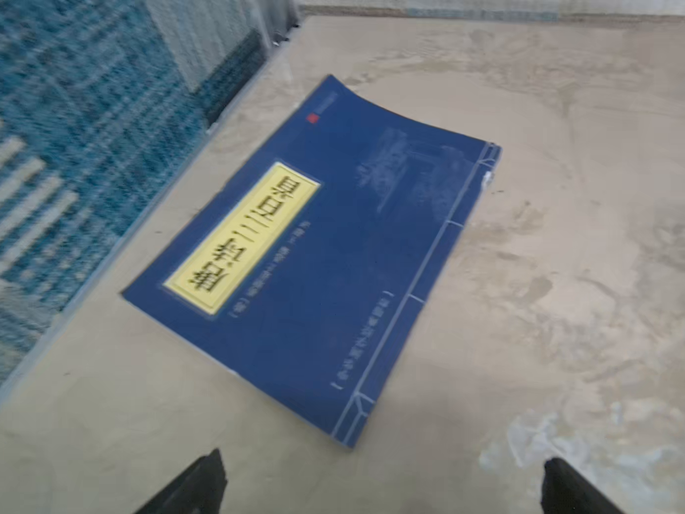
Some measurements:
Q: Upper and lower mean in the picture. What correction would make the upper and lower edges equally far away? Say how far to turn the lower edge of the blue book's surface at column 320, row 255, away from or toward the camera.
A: Turn it 36° away from the camera
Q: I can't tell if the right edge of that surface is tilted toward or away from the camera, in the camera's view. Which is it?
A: Toward
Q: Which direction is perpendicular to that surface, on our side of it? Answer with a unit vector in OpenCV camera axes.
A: [-0.10, -0.58, -0.81]
